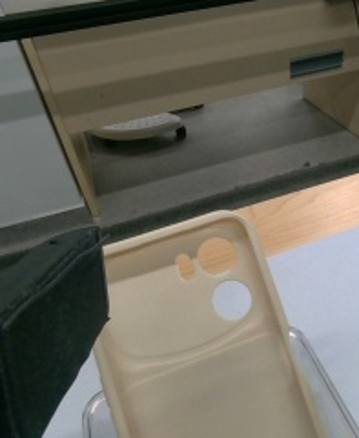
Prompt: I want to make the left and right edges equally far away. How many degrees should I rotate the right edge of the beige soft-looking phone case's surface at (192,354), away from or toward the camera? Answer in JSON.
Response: {"turn": "none", "degrees": 0}

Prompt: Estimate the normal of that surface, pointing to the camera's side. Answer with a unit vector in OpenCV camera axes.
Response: [-0.04, -0.22, -0.98]

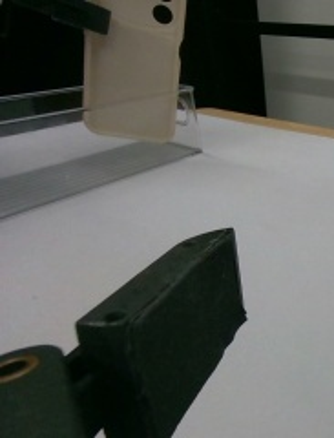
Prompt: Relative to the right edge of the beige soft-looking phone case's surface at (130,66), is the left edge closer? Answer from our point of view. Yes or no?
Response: No

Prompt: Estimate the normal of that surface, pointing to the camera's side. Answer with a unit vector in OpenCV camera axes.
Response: [-0.24, 0.26, -0.94]

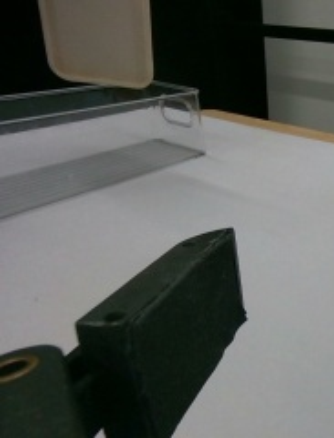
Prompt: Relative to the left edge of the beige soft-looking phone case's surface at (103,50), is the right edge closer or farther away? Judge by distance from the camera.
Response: Closer

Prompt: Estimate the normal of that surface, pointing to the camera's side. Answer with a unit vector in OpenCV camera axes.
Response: [-0.34, 0.34, -0.87]

